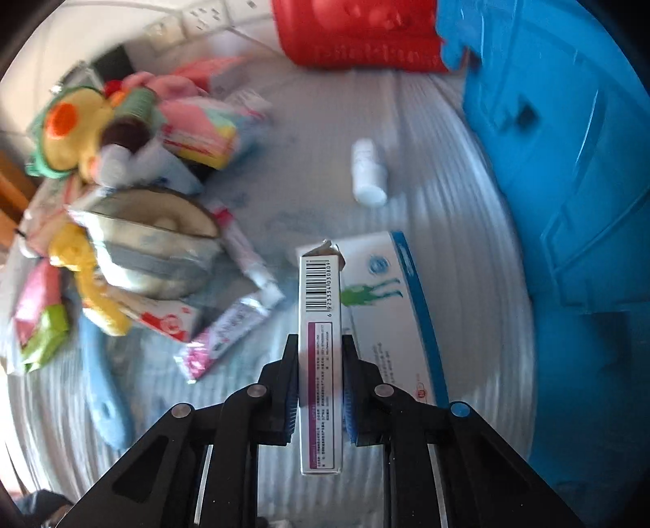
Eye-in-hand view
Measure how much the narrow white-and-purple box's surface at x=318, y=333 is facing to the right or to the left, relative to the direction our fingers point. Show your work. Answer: Normal (right, down, forward): x=-0.02, y=-0.39, z=-0.92
Fingers: x=-0.02, y=-0.21, z=0.98
Result: Left by 3°.
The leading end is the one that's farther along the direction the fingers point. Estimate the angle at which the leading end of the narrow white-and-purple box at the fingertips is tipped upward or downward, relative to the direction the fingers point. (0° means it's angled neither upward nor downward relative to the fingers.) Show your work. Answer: Ends: upper x=318, y=245; lower x=320, y=474
Axis, lower to upper (right, down, forward): x=-0.02, y=-0.92, z=0.40
Fingers: x=-0.02, y=-0.21, z=0.98
Result: Up by 55°.
